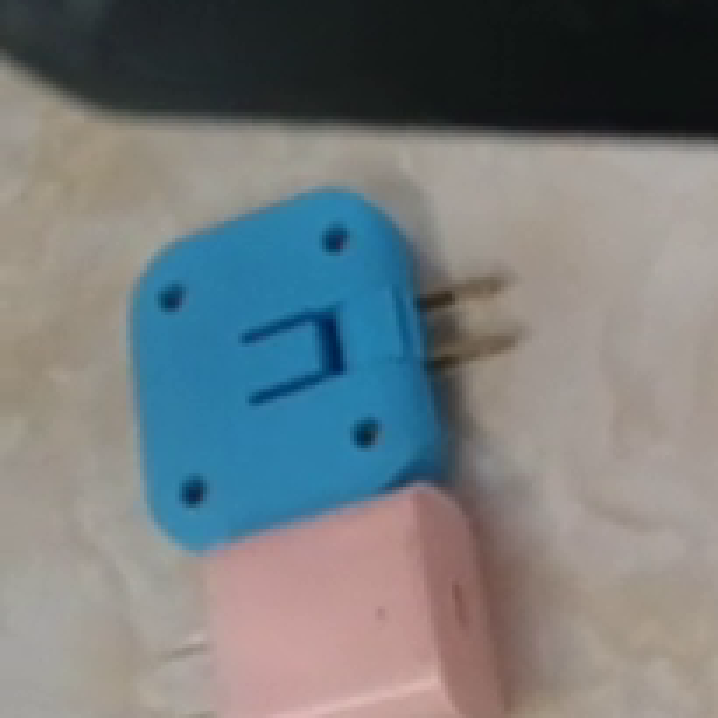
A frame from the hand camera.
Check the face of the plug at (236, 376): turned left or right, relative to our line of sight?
left
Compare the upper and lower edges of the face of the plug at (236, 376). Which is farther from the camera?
the upper edge
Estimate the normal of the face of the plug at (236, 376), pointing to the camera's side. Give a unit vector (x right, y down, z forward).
(-0.42, -0.31, -0.85)
